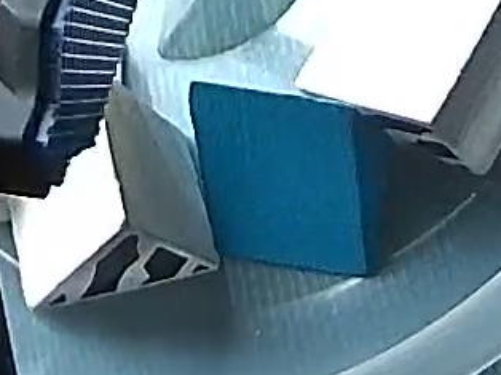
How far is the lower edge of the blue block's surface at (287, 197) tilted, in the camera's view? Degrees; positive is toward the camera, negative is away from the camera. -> -36
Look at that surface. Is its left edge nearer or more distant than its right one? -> More distant.
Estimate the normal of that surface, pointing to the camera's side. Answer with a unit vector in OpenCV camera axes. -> (-0.42, 0.52, -0.74)
